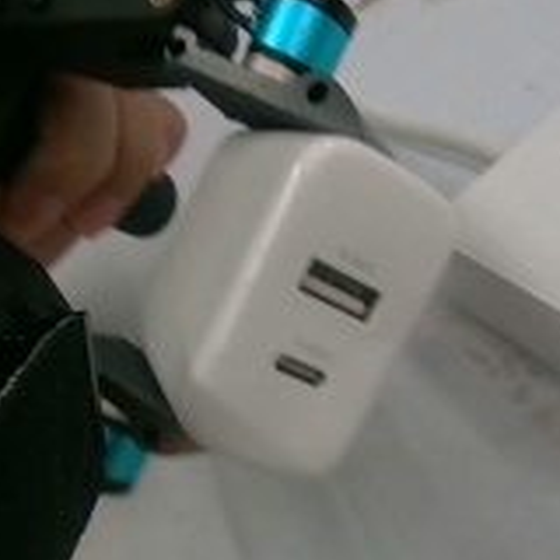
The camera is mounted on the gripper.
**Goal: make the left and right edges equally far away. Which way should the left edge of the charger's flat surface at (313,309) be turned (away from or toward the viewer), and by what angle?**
turn it away from the viewer by 11 degrees

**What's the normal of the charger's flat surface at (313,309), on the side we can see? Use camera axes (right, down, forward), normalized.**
(0.15, 0.09, -0.98)

